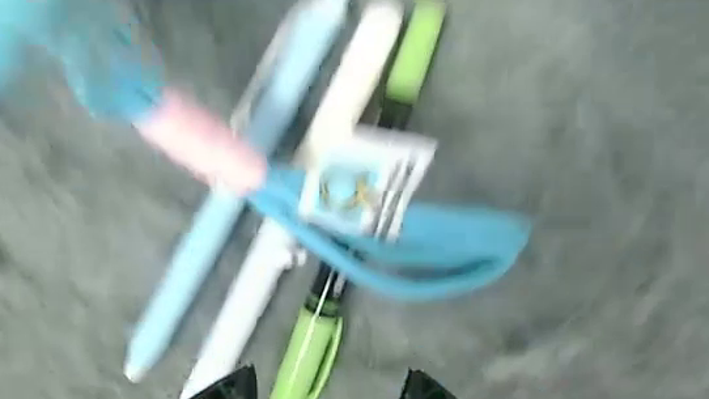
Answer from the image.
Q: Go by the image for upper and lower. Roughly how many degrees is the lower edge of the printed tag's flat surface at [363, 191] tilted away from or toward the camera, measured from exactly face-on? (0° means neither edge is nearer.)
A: 12° toward
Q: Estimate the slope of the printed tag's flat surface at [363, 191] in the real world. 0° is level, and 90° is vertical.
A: 19°
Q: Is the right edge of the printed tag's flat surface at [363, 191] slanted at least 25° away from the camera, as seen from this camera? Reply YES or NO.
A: NO
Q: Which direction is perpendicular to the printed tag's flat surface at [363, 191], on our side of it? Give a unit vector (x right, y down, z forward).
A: x=0.26, y=-0.19, z=-0.95
